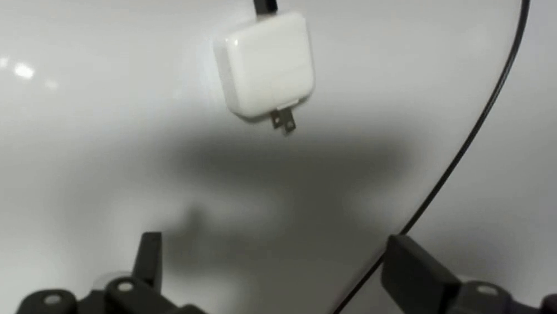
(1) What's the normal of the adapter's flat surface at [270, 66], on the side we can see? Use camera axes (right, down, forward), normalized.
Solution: [0.46, 0.28, -0.84]
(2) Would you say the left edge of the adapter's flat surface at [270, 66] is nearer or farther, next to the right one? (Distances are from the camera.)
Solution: nearer
